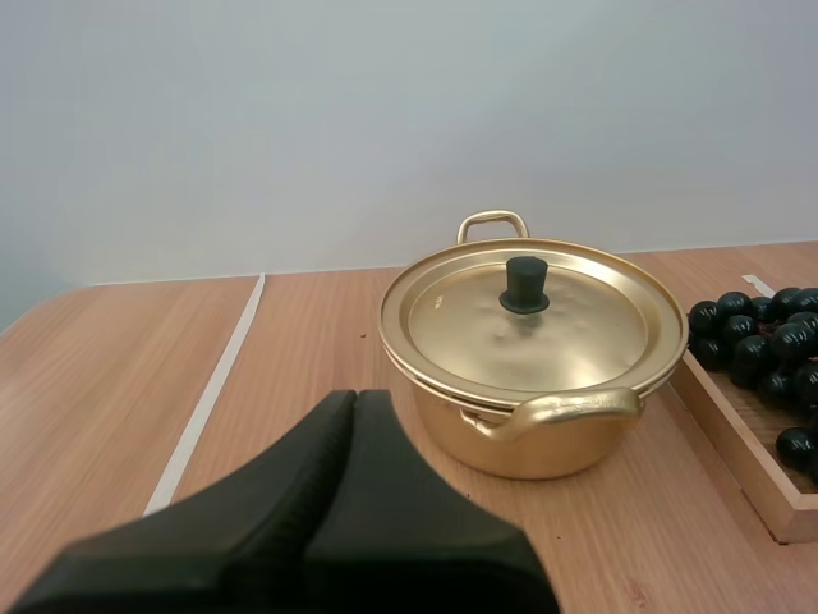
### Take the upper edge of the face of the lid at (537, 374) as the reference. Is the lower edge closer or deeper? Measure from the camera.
closer

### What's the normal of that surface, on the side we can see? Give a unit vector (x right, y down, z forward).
[-0.08, -0.83, -0.55]

